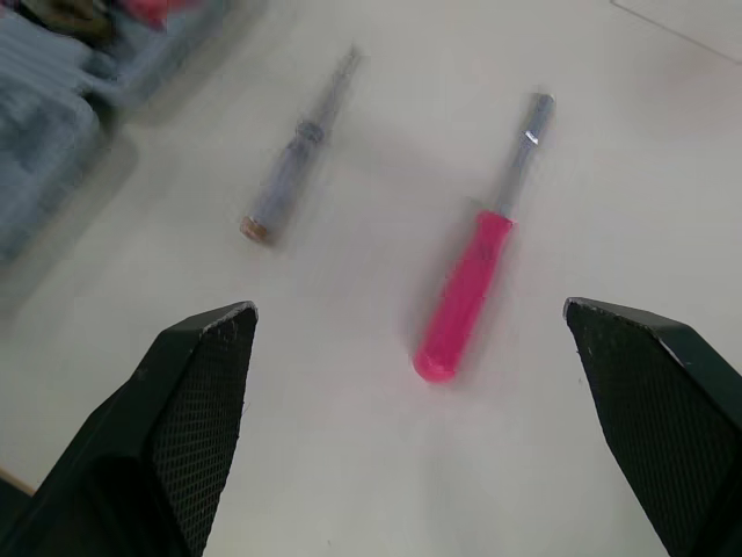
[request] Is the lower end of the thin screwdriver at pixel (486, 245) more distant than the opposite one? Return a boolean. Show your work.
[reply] Ends: lower (427, 380); upper (549, 95)
Axis, upper to lower (right, down, forward): x=-0.44, y=0.78, z=-0.44
Result: False
